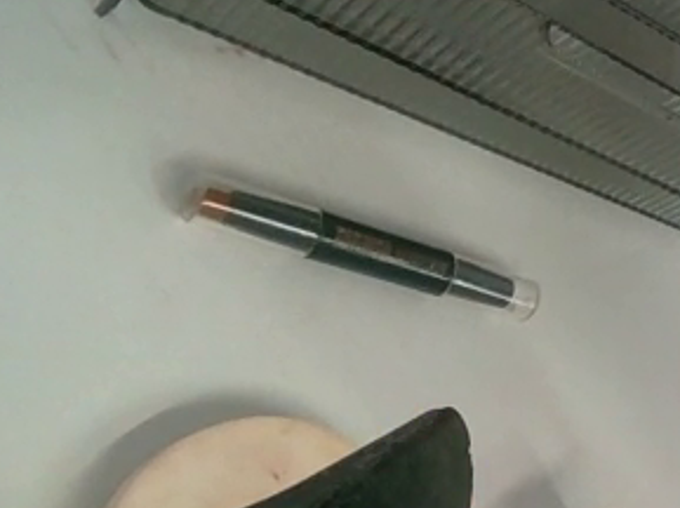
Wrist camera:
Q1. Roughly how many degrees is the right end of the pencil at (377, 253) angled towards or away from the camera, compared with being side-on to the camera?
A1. away from the camera by 23 degrees

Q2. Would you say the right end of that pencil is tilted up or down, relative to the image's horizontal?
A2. down

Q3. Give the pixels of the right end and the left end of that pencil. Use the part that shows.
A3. (538, 303) and (197, 196)

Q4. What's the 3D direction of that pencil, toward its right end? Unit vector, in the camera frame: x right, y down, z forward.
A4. (0.89, 0.28, 0.36)

